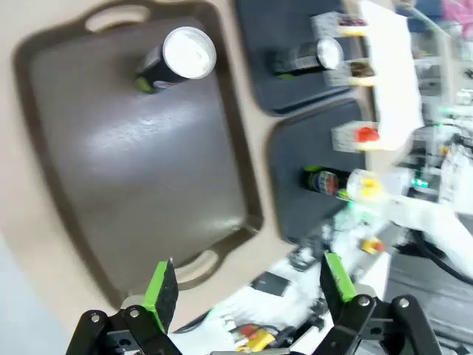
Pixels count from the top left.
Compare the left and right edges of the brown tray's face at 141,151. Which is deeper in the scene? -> right
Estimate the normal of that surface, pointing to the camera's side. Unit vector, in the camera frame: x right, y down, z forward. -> [0.58, 0.15, -0.80]
